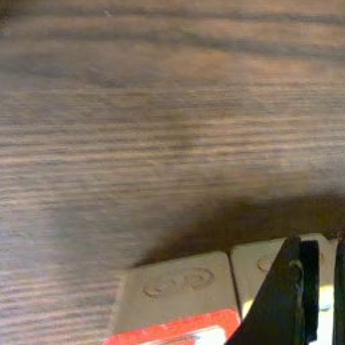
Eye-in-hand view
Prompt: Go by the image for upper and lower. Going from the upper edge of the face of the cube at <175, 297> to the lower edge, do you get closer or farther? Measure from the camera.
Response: closer

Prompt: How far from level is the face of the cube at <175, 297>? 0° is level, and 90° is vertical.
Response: 87°

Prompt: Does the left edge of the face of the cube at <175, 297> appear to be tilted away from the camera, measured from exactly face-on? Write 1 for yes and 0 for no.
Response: 1

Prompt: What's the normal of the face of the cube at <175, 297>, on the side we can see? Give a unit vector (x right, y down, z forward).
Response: [-0.14, -0.94, -0.32]

